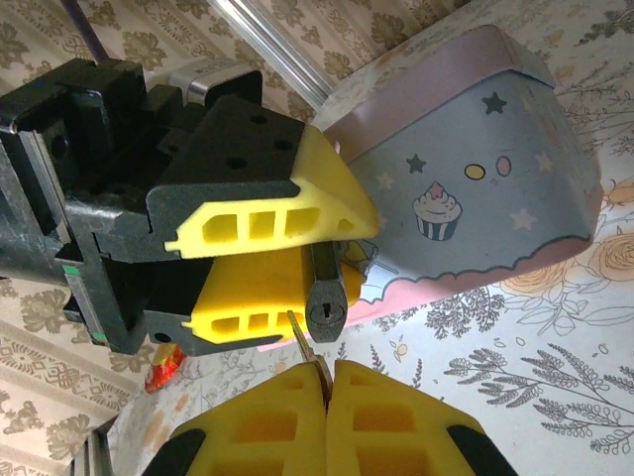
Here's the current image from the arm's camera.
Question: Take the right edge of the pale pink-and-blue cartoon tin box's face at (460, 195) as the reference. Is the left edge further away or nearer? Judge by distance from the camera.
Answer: Further away.

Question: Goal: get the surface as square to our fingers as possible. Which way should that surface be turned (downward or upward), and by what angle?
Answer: Turn it downward by 3 deg.

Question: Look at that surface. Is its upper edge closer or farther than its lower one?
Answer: Closer.

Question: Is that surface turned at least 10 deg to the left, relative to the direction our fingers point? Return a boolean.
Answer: True

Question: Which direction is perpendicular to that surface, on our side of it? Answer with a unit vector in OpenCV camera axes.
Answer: (-0.47, 0.34, -0.81)

